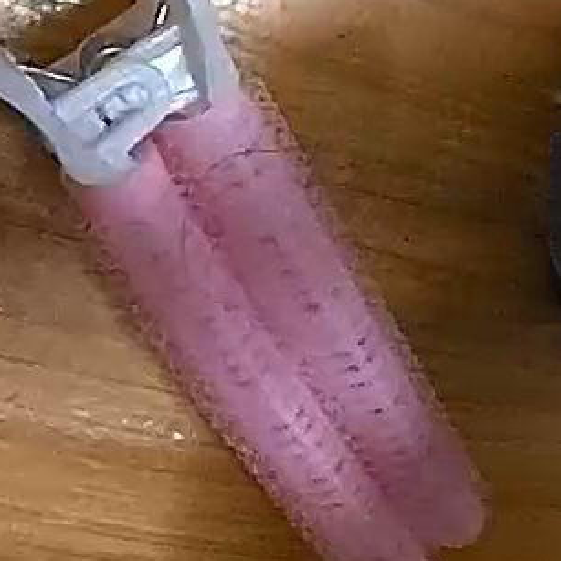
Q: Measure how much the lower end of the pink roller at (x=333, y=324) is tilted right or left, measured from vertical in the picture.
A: Right by 29°.
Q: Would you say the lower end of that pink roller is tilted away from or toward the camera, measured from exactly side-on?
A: Away from the camera.
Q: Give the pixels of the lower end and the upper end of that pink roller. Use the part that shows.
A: (x=461, y=546) and (x=208, y=97)
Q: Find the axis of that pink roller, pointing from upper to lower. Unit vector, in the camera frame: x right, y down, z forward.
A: [0.43, 0.77, 0.47]
